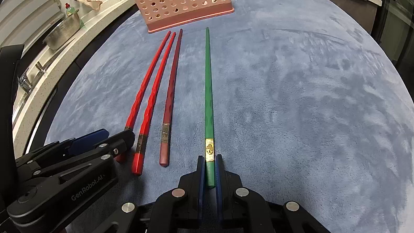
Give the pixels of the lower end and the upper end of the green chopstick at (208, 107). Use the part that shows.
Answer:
(210, 188) and (207, 27)
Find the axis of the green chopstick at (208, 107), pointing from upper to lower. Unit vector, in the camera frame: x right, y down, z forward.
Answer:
x=0.01, y=0.82, z=-0.57
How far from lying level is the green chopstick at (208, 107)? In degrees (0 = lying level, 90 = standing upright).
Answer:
1 degree.
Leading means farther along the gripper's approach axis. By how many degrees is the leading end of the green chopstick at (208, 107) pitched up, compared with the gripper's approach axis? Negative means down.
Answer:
42
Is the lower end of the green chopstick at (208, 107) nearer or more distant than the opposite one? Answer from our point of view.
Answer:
Nearer.
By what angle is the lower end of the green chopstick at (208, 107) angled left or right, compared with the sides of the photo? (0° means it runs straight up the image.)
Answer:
Right by 1 degree.
